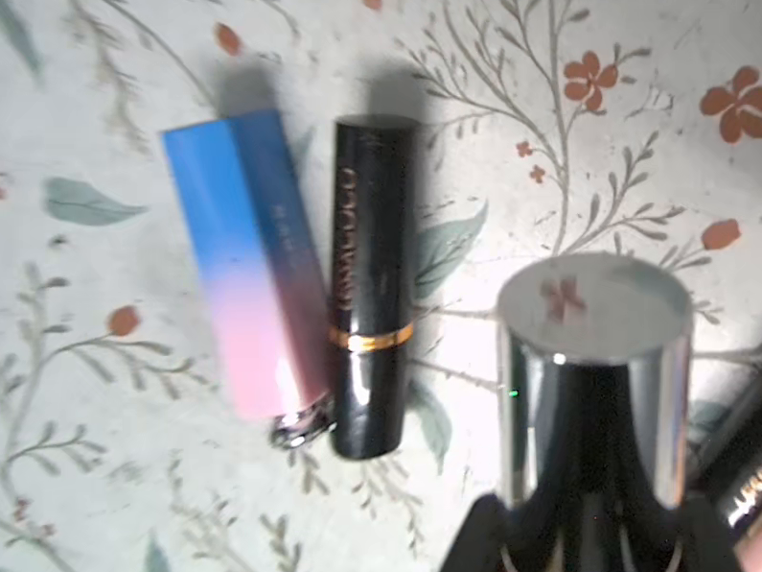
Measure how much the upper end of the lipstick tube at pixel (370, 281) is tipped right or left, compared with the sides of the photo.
0°
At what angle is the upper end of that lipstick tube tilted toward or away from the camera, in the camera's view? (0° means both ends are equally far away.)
22° toward the camera
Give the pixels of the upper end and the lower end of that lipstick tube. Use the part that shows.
(371, 116) and (369, 458)
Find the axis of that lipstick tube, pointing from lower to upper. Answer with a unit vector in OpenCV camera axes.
(-0.02, -0.93, -0.36)
